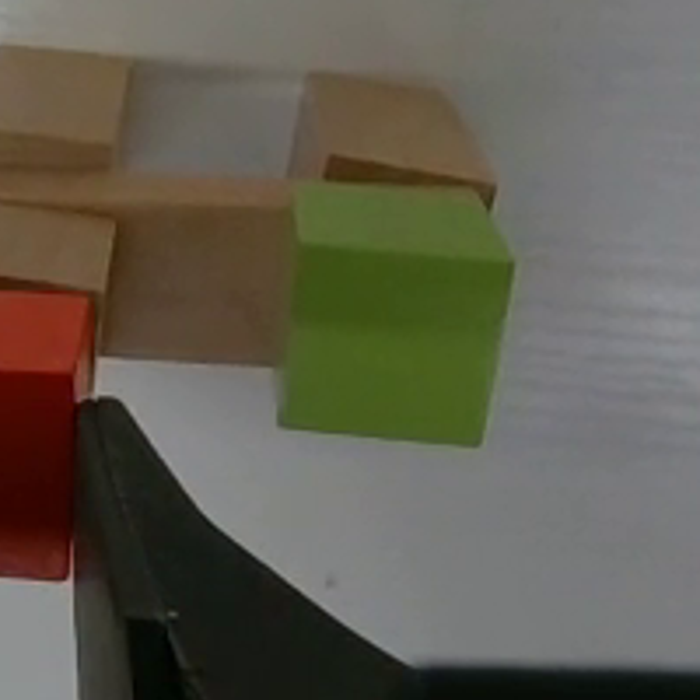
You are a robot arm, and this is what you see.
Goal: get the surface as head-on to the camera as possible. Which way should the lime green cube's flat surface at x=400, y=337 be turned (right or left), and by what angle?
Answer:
Turn it left by 7°
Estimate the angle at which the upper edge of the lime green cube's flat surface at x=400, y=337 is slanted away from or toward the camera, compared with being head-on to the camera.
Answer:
Toward by 22°
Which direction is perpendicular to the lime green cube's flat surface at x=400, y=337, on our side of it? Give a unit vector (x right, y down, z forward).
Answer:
x=0.08, y=0.38, z=-0.92
